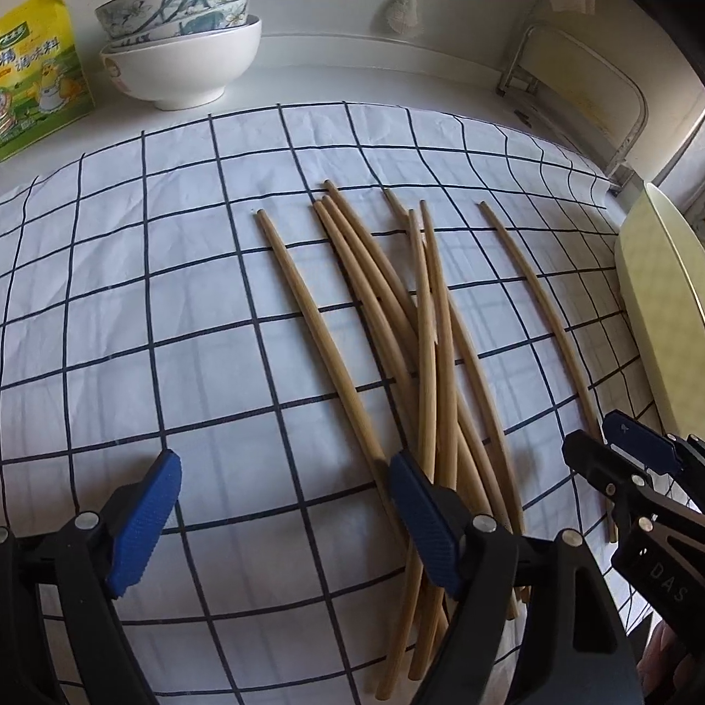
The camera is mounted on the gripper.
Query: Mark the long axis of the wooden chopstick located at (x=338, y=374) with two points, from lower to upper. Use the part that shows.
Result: (x=406, y=542) and (x=261, y=210)
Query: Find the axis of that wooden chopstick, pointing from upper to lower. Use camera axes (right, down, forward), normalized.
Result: x=0.41, y=0.87, z=-0.26
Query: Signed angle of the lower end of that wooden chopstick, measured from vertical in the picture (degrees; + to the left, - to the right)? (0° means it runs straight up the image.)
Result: -24
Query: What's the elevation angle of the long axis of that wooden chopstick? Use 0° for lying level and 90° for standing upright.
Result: 1°.
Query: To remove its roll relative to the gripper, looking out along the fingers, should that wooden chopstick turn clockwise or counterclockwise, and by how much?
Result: Turn it 24° clockwise.
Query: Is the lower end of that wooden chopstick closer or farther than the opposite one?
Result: Closer.
